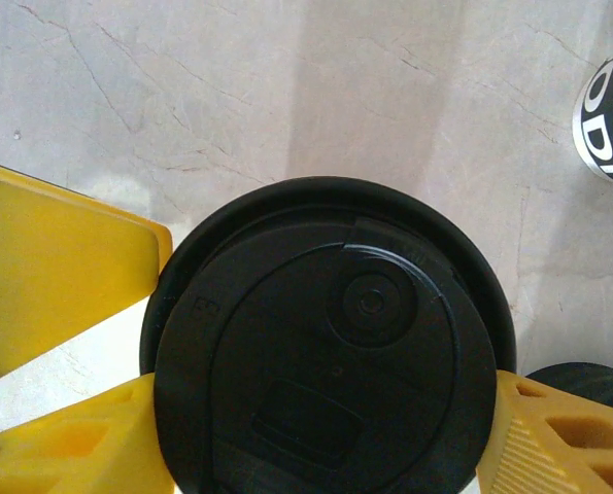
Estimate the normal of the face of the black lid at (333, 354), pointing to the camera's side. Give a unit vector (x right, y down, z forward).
x=-0.04, y=0.07, z=-1.00

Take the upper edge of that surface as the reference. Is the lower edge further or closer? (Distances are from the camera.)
further

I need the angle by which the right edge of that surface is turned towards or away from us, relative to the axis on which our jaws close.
0°

